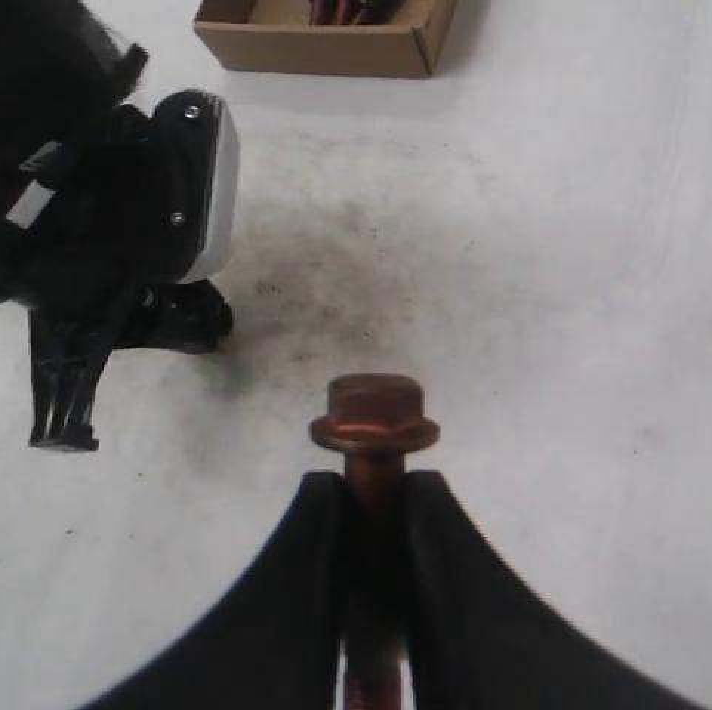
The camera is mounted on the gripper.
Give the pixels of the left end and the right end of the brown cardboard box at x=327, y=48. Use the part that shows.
x=197, y=43 and x=453, y=52
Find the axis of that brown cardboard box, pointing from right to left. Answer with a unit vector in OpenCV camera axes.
x=-0.89, y=-0.19, z=0.41
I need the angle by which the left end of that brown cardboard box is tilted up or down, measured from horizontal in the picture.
Up by 2°
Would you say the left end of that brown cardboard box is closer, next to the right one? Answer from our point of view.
No
